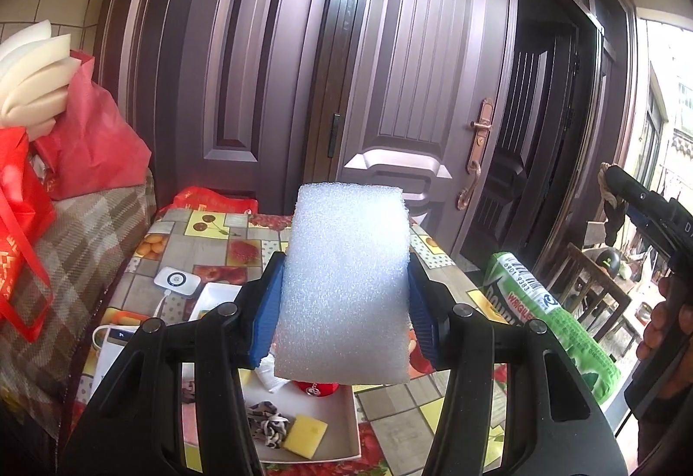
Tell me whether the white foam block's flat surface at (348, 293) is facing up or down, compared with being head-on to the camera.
Up.
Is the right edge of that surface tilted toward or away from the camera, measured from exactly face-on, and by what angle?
Away by 6°.
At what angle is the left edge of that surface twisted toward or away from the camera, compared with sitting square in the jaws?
Toward by 3°.
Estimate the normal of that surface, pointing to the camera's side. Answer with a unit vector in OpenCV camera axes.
[0.09, -0.37, -0.92]
